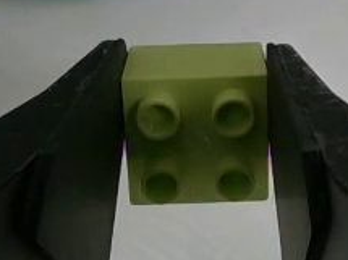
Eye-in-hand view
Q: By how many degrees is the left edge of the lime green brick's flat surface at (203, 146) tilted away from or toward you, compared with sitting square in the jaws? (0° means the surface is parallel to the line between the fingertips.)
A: Toward by 1°.
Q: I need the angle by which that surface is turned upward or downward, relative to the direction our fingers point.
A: Up by 35°.
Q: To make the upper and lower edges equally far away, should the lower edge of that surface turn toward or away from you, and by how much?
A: Turn it toward me by 30°.
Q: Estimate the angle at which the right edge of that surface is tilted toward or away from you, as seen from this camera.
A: 0°.
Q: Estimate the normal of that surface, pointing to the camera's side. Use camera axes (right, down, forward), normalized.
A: x=-0.04, y=0.47, z=-0.88
